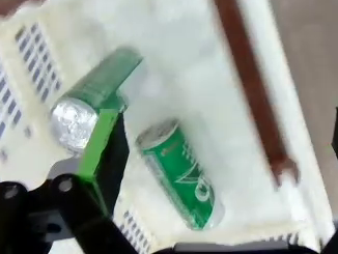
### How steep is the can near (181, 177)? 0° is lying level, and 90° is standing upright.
1°

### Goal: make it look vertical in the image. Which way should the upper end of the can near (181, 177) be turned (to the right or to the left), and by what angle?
turn it right by 30°

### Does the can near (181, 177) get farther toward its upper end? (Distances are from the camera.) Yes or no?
no

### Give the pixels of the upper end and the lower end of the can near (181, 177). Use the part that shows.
(153, 125) and (211, 227)

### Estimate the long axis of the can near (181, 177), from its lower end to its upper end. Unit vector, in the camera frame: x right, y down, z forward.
[-0.42, -0.84, -0.35]

